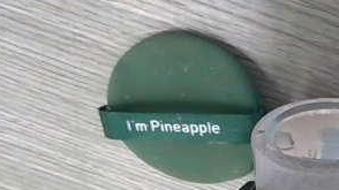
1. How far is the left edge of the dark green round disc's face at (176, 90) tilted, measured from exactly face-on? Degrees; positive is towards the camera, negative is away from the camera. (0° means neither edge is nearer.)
-25
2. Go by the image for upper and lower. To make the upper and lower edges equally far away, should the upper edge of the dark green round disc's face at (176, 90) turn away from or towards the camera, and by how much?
turn it 3 degrees away from the camera
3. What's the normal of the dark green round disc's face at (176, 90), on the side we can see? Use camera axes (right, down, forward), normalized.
x=-0.44, y=0.06, z=-0.90
